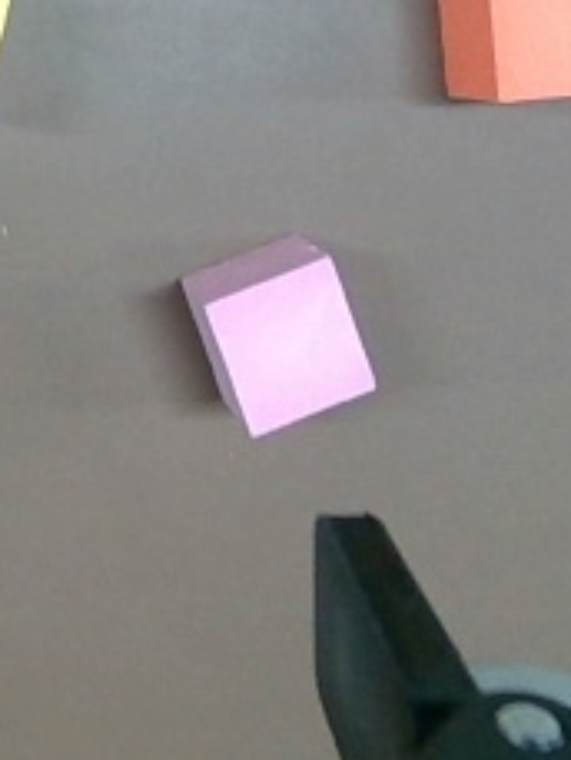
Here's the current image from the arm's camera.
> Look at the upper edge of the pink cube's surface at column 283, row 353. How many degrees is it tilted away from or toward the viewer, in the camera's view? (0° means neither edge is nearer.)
Toward the viewer by 14 degrees.
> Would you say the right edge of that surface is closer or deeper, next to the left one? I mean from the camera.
Deeper.
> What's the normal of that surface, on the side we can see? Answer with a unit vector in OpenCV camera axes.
[0.25, 0.25, -0.93]
